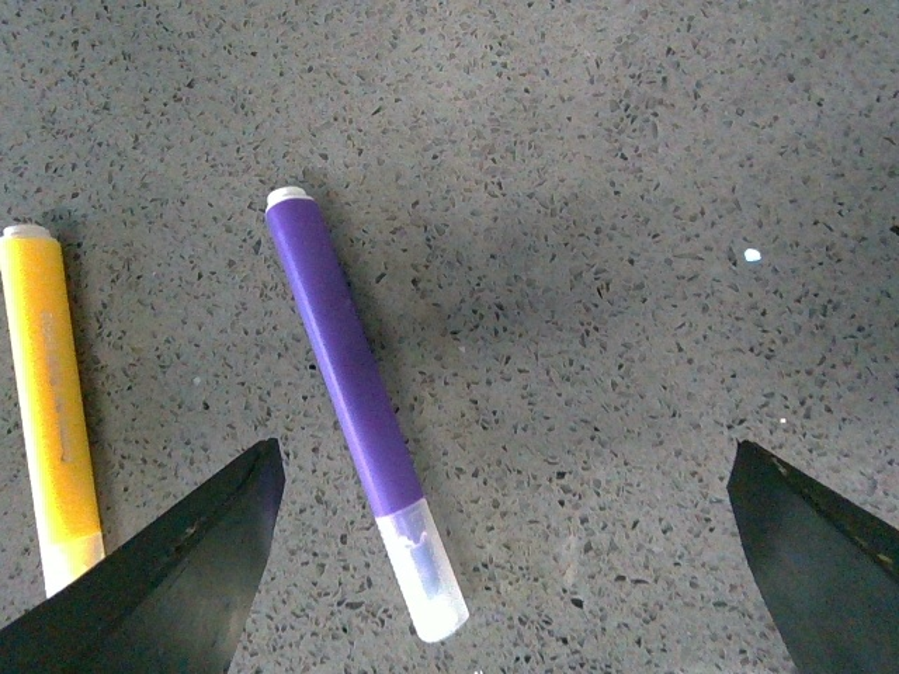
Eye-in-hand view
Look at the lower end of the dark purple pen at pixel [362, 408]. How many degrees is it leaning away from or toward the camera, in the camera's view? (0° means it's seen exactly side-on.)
3° toward.
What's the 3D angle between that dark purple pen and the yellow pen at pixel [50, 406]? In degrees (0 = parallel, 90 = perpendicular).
9°.
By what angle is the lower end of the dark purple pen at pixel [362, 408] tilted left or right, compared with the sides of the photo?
21° right.
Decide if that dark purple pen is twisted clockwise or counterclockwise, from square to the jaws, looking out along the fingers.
Counterclockwise.
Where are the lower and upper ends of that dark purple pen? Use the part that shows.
[449, 635] and [280, 188]
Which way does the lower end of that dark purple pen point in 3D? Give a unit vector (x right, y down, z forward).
x=0.37, y=0.92, z=-0.10
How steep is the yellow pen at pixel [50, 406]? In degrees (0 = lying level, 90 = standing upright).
1°.
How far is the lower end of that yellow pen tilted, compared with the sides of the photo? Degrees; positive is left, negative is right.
-8
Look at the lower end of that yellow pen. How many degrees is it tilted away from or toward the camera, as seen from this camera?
7° toward.
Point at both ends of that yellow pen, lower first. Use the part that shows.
[76, 588] and [25, 225]
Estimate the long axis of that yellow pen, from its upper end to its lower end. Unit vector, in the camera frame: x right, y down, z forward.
x=0.21, y=0.97, z=-0.12
